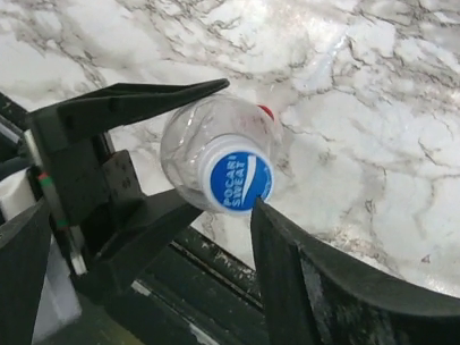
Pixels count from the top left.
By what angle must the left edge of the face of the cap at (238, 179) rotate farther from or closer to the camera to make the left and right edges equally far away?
Turn it 8 degrees farther from the camera
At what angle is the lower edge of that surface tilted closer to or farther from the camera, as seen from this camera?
12 degrees farther
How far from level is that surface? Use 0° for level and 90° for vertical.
20 degrees
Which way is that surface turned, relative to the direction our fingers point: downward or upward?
Up
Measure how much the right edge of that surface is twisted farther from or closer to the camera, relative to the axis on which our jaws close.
1 degree closer
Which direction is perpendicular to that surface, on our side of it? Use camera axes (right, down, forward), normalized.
[0.12, 0.19, -0.97]
